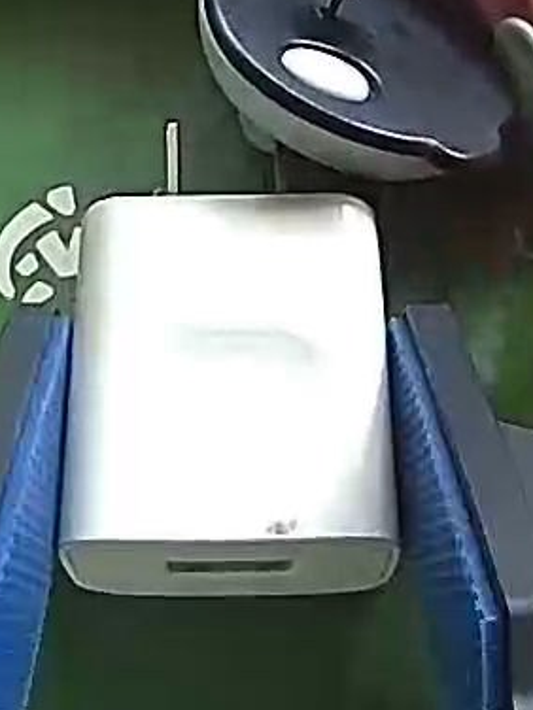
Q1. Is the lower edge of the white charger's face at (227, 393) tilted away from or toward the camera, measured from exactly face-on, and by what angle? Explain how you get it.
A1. Normal (right, down, forward): x=0.05, y=-0.44, z=-0.90
Result: Toward the camera by 24 degrees

